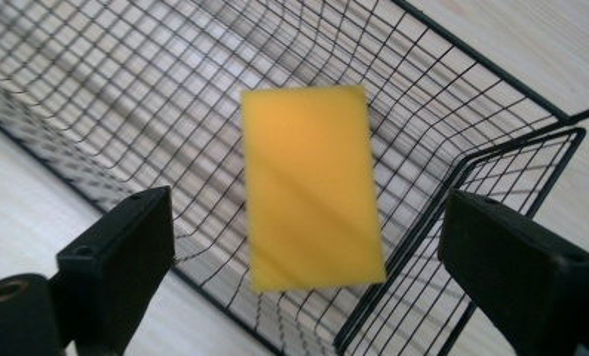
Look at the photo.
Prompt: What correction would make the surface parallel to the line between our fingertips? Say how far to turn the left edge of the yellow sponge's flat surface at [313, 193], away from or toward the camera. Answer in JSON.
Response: {"turn": "none", "degrees": 0}

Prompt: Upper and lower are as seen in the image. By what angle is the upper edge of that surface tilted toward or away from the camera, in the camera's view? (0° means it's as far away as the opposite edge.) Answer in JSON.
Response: {"direction": "away", "degrees": 6}

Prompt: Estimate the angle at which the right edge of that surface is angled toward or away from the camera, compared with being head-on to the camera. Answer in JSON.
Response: {"direction": "away", "degrees": 7}

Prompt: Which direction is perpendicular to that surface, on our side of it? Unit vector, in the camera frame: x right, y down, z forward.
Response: (0.07, -0.16, -0.99)

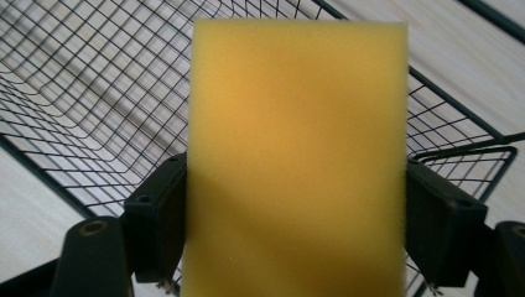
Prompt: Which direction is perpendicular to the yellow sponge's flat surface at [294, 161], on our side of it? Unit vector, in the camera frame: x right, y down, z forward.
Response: (0.00, 0.01, -1.00)

